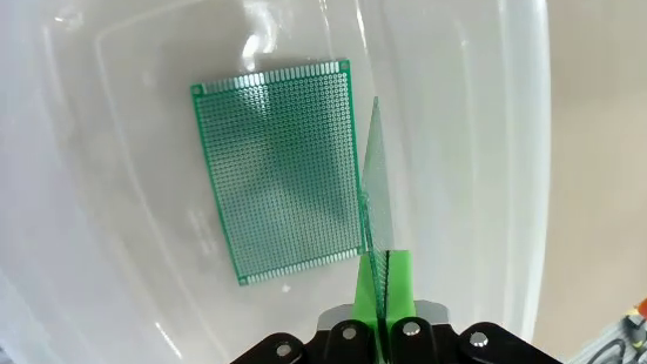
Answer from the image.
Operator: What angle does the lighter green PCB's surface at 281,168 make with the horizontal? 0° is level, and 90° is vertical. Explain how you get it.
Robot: Normal (right, down, forward): x=0.26, y=0.40, z=-0.88
Up: x=0.26, y=0.40, z=-0.88
Result: 0°
